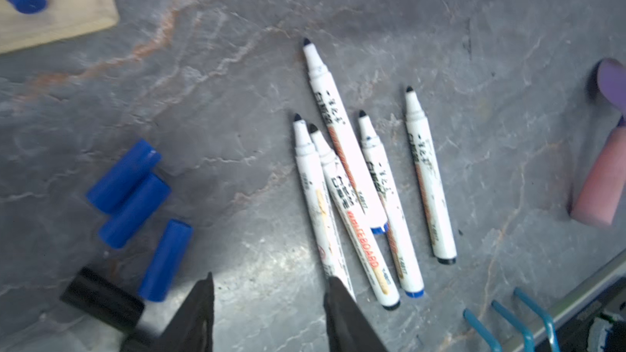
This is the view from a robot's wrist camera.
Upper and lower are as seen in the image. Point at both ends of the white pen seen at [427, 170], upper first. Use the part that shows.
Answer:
[408, 86] and [447, 264]
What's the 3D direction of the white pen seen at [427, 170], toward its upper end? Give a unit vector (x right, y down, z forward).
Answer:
x=-0.23, y=-0.96, z=-0.17
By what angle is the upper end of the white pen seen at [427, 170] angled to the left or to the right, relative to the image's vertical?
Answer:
left by 12°
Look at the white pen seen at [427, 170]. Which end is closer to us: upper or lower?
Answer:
upper
